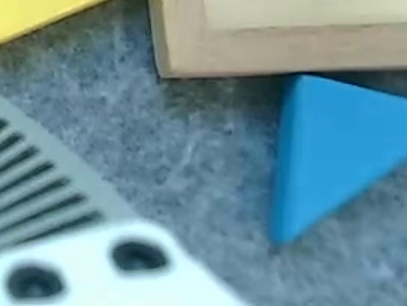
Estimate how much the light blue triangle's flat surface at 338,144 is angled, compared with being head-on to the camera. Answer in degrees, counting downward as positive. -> -4
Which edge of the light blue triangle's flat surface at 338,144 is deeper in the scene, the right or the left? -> right
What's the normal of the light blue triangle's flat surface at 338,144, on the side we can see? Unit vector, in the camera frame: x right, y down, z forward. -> (0.28, -0.04, -0.96)
